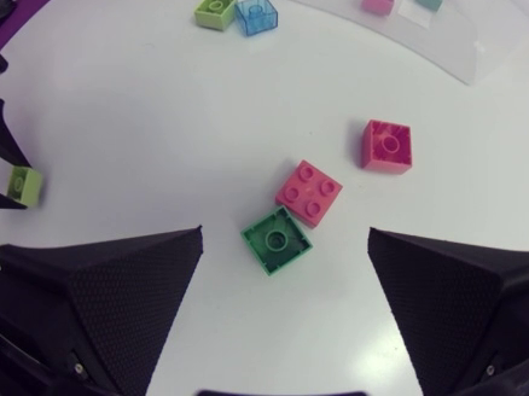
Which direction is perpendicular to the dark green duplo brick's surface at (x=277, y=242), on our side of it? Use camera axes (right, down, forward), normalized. x=-0.08, y=-0.23, z=-0.97
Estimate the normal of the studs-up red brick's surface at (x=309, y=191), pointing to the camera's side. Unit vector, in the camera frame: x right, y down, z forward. x=-0.03, y=-0.20, z=-0.98
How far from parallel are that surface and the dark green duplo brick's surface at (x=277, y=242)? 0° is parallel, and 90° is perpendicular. 4°
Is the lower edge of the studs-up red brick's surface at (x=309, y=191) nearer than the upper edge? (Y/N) Y
